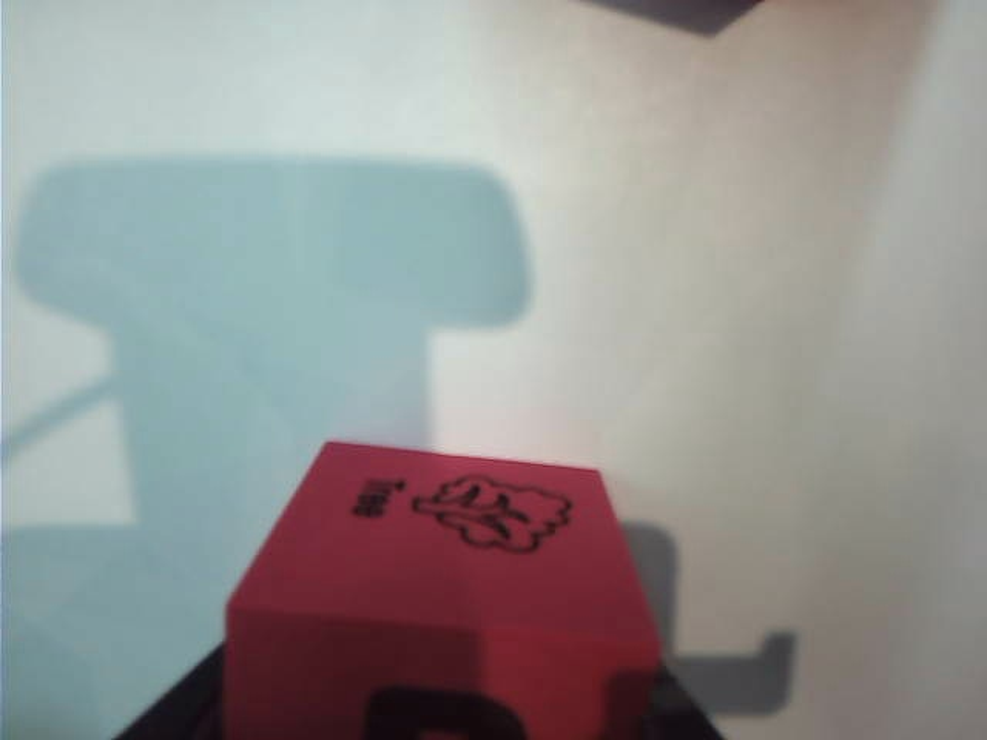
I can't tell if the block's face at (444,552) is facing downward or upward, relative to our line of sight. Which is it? up
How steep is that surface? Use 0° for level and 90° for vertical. 89 degrees
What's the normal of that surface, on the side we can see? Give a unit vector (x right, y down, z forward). (0.12, -0.96, -0.26)
